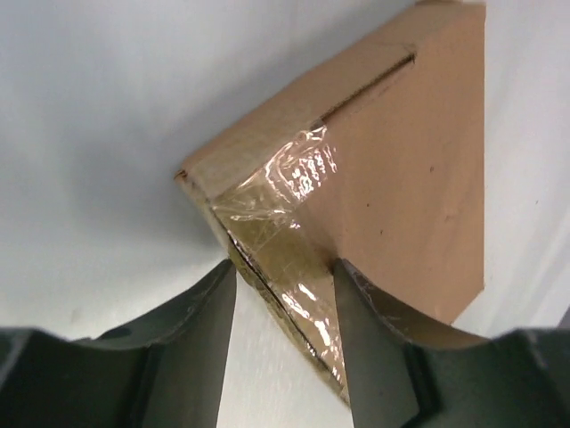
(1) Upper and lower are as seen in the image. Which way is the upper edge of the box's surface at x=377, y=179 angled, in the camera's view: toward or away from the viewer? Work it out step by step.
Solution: Normal (right, down, forward): [0.54, 0.36, -0.76]
Result: toward
